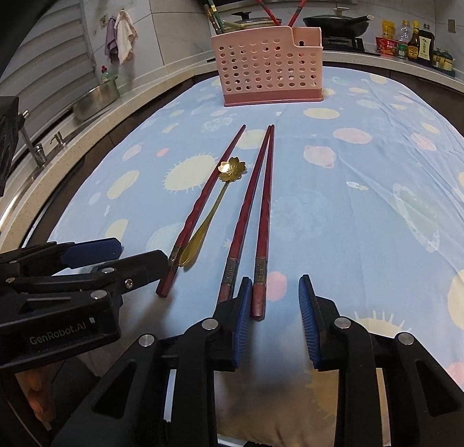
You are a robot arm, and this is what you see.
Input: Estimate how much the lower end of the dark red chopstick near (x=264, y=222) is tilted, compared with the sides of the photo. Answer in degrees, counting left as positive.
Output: 5
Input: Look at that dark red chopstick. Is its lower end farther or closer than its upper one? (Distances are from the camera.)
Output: closer
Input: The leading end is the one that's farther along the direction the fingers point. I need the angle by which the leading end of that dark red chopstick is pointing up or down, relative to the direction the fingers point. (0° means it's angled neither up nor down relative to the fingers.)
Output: up by 37°
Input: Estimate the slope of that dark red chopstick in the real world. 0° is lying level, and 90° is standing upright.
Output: 1°
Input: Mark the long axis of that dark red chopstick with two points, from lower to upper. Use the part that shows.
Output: (x=257, y=320) and (x=273, y=124)
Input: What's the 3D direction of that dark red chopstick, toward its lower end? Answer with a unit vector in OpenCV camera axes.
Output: x=-0.15, y=0.76, z=-0.63
